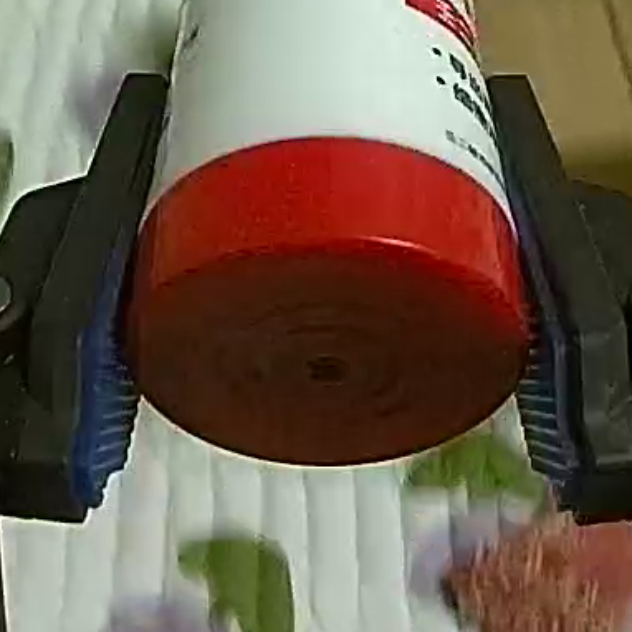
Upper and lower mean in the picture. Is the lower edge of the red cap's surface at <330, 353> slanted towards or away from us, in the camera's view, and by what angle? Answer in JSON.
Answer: {"direction": "away", "degrees": 55}
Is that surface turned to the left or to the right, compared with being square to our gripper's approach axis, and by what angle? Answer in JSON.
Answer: {"direction": "left", "degrees": 3}
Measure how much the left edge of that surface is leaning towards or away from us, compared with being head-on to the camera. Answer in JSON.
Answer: {"direction": "away", "degrees": 3}
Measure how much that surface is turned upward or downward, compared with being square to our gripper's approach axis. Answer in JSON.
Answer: {"direction": "down", "degrees": 11}
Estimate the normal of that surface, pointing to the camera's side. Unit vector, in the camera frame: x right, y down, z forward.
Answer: x=-0.04, y=0.80, z=-0.60
